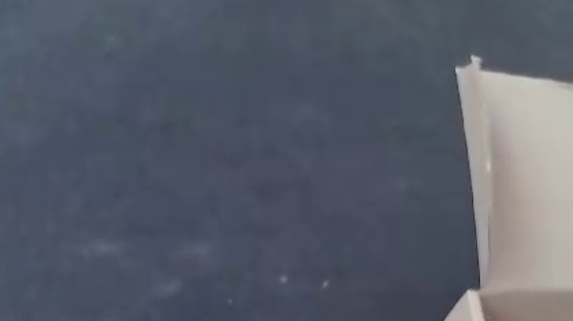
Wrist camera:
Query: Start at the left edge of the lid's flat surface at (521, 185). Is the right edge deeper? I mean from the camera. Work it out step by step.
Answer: Normal (right, down, forward): (0.19, -0.42, -0.89)
Result: yes
